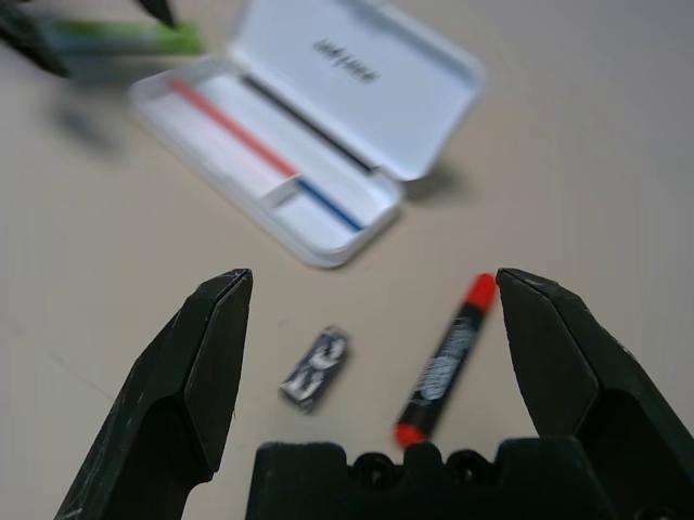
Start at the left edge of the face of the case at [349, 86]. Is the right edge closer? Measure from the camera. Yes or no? yes
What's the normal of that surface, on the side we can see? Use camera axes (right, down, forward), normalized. x=-0.45, y=0.21, z=-0.87
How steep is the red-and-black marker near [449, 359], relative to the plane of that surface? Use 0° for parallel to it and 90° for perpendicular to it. 59°
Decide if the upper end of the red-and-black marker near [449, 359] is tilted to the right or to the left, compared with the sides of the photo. to the right
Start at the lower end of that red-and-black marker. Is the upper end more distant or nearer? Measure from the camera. more distant
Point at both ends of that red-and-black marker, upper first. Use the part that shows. [491, 274] and [405, 447]
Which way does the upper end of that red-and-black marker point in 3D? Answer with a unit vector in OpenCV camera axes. x=0.52, y=-0.65, z=0.56
